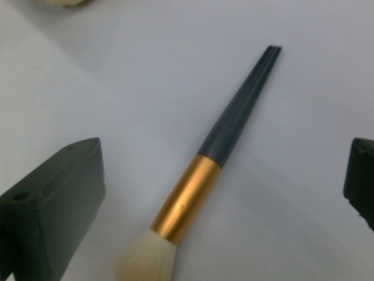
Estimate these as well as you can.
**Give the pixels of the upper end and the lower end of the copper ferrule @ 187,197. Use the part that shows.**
210,159 and 163,237

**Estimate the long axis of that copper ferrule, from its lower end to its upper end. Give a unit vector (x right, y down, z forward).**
(0.53, -0.80, 0.29)

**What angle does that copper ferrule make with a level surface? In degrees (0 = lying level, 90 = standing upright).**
3°

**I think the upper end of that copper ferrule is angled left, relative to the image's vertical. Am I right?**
No

